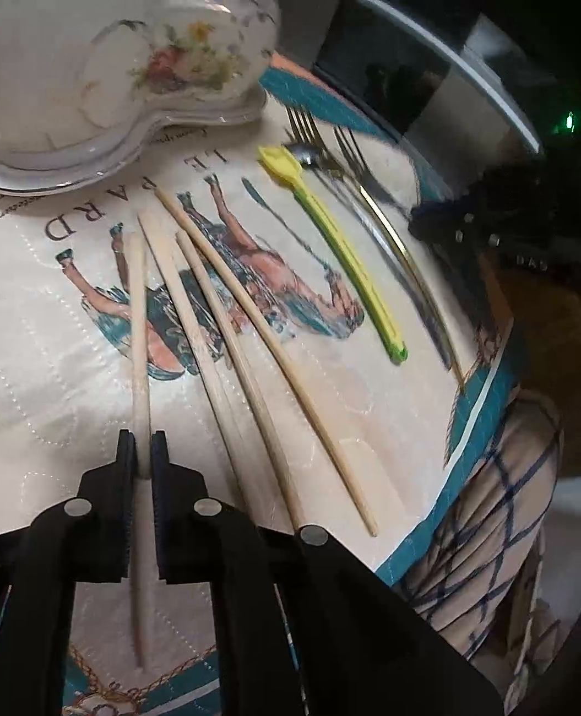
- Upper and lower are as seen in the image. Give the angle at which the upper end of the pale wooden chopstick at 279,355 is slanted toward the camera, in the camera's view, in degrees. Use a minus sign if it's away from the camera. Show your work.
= Ends: upper 157,187; lower 372,537
Axis, lower to upper (right, down, forward): x=-0.54, y=-0.84, z=-0.04
Result: 1
